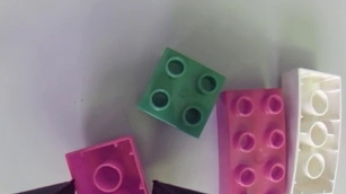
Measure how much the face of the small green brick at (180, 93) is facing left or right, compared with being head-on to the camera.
9° right.
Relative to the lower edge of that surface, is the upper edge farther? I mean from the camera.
Yes.
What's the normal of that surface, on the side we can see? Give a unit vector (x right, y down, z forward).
(0.13, -0.14, -0.98)
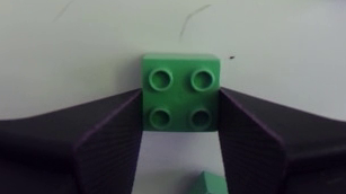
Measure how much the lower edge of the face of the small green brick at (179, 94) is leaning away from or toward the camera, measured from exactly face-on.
19° away from the camera.
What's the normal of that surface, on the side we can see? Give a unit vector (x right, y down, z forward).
(0.00, 0.34, -0.94)
